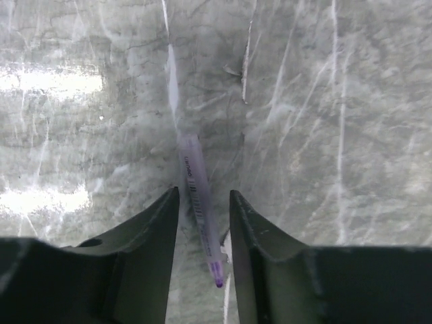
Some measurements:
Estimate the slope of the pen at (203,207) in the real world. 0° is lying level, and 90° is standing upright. 2 degrees
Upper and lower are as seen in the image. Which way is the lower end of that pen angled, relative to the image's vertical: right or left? right
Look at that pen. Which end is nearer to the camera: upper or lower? upper
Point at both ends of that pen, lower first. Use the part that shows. (220,287) and (187,133)
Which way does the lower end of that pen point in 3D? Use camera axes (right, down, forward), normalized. (0.18, 0.94, 0.30)
